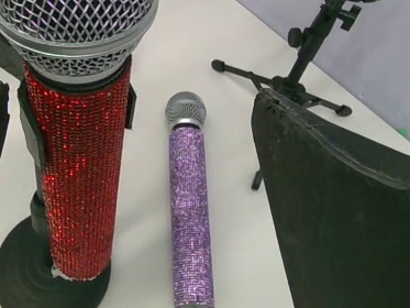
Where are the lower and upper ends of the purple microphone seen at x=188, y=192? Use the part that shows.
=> x=193, y=307 and x=184, y=92
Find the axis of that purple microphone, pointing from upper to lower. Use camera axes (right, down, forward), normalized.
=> x=0.05, y=0.88, z=-0.47
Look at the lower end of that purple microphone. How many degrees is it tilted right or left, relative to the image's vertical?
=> Right by 3°
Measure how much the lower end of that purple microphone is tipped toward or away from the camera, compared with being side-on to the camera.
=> Toward the camera by 25°
